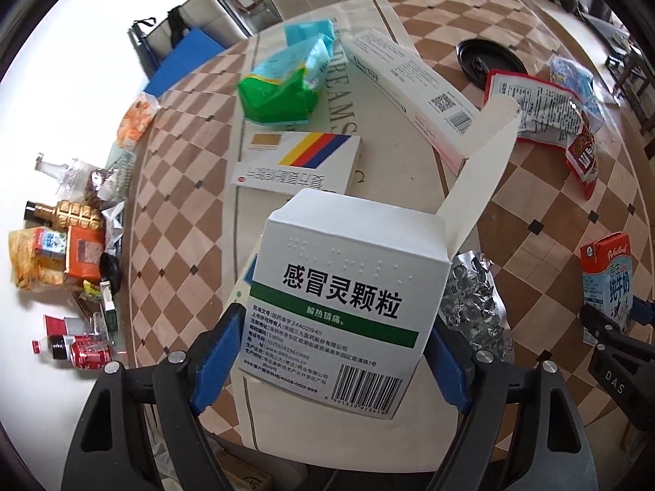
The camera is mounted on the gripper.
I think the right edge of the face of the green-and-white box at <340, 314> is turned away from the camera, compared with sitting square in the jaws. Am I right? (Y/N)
N
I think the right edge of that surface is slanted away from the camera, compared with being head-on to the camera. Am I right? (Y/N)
N
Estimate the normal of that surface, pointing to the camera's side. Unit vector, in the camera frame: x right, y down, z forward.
x=-0.26, y=-0.02, z=-0.96
